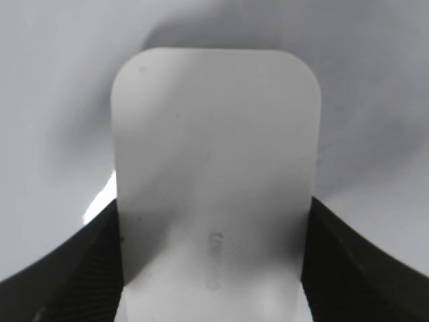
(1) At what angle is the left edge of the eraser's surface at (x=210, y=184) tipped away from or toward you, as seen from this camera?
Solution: 1° toward
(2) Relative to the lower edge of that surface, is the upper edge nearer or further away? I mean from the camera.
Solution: nearer
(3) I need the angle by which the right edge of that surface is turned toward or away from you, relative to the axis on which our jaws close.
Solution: 1° away
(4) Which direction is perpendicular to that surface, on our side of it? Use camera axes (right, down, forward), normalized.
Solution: [0.03, 0.27, -0.96]
